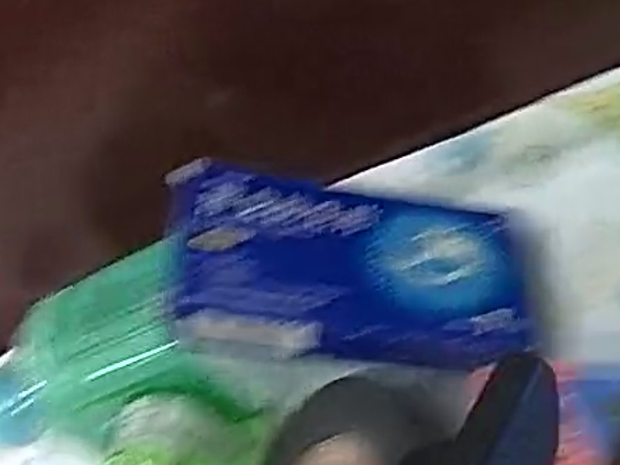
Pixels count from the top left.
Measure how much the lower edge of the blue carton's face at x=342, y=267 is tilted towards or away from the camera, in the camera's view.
Towards by 39°.

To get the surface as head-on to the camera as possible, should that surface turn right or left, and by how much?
Turn it left by 11°.

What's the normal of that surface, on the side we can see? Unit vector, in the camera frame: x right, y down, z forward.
x=0.13, y=-0.65, z=-0.75

